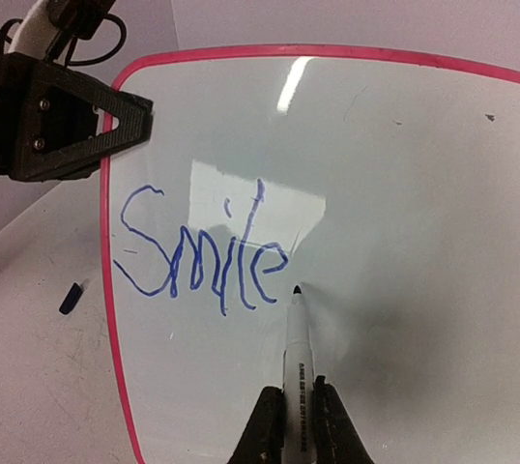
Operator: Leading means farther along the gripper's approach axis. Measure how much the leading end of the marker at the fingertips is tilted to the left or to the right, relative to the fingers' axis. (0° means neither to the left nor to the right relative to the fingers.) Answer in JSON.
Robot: {"direction": "none", "degrees": 0}
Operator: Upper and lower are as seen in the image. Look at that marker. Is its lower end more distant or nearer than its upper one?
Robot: Nearer.
